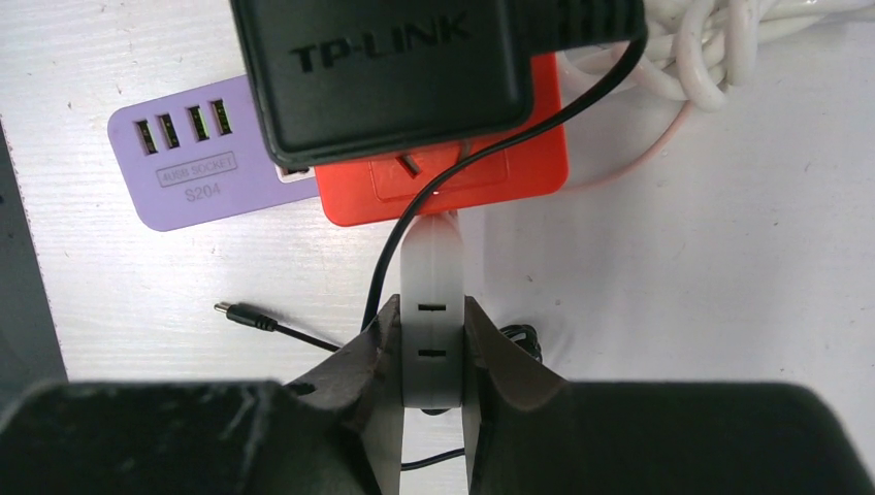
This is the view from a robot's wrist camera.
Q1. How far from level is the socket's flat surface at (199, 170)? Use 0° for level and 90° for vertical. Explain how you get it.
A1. Normal (right, down, forward): (-0.08, 0.23, -0.97)
Up: (-0.14, 0.22, -0.96)
Result: 3 deg.

